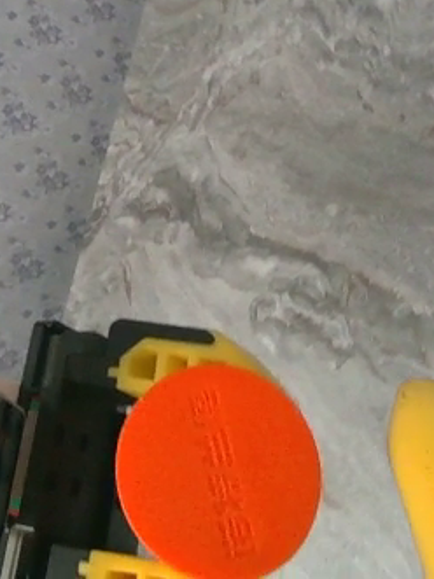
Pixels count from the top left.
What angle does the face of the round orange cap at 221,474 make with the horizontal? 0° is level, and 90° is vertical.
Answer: 52 deg
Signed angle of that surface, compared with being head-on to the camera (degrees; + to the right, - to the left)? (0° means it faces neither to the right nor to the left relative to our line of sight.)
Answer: 5
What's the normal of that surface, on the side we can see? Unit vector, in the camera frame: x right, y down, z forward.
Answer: (0.08, -0.24, -0.97)
